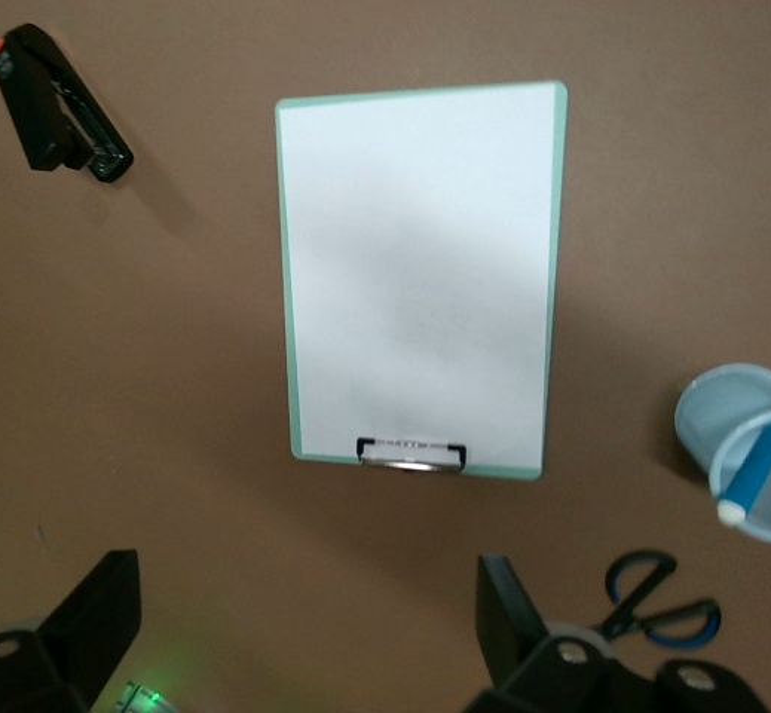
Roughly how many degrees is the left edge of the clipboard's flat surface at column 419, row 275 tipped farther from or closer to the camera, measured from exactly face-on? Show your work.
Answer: Normal (right, down, forward): x=-0.19, y=0.23, z=-0.95
Result: 8 degrees farther from the camera
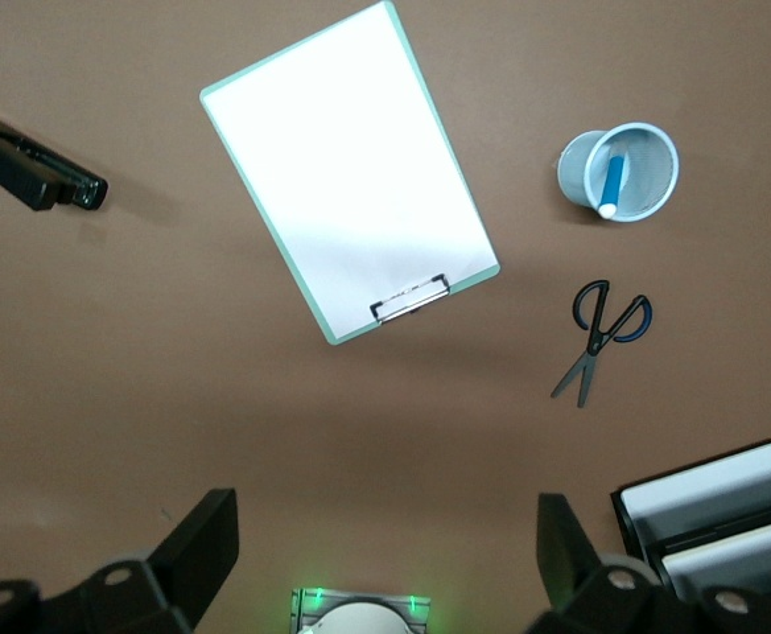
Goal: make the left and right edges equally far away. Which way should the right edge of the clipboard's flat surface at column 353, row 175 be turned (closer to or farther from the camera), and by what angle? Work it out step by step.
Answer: Normal (right, down, forward): x=-0.05, y=0.27, z=-0.96
Result: Turn it 6 degrees farther from the camera
